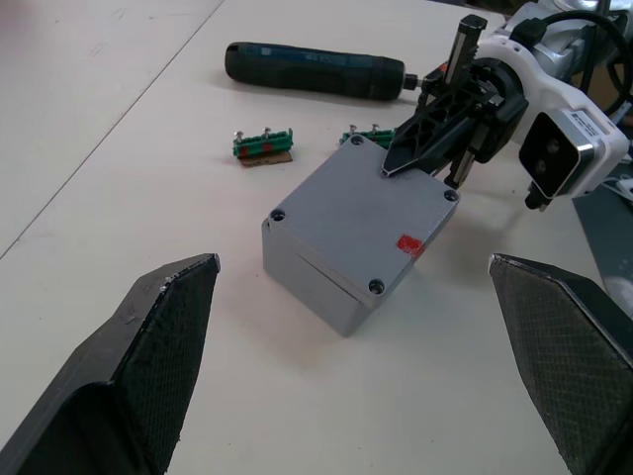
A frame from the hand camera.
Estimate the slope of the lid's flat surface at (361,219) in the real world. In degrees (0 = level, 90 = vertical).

7 degrees

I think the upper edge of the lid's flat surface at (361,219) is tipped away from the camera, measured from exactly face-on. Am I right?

yes

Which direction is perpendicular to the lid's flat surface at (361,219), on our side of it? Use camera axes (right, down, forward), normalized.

[0.03, -0.55, -0.84]

